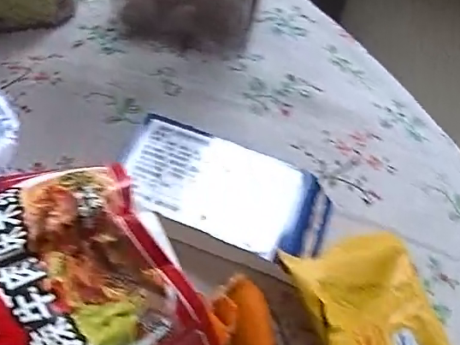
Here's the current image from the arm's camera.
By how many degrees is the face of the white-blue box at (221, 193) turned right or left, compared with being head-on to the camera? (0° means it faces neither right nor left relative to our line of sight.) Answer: Right by 10°.
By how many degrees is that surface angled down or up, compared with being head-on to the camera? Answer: Up by 36°.
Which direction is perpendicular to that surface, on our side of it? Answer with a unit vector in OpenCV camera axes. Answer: [0.15, -0.61, -0.78]
